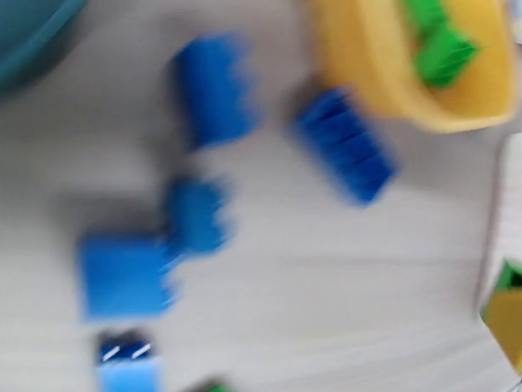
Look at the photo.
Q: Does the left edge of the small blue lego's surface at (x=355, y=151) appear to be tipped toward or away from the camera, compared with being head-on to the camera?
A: toward
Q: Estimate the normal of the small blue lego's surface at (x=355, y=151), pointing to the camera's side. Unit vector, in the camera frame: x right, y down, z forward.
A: x=0.36, y=0.13, z=-0.92
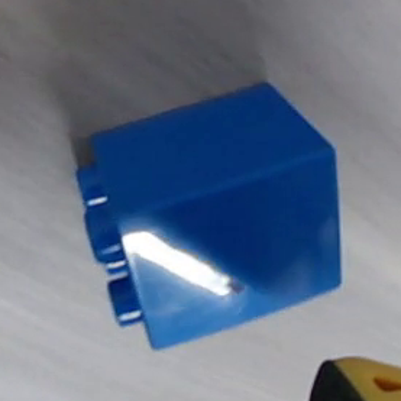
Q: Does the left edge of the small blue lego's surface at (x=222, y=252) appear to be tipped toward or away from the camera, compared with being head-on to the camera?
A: toward
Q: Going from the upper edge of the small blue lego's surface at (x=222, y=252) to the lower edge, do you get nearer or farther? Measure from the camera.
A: farther
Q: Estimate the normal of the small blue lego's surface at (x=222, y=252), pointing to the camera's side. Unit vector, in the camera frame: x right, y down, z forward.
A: x=0.25, y=0.44, z=-0.86
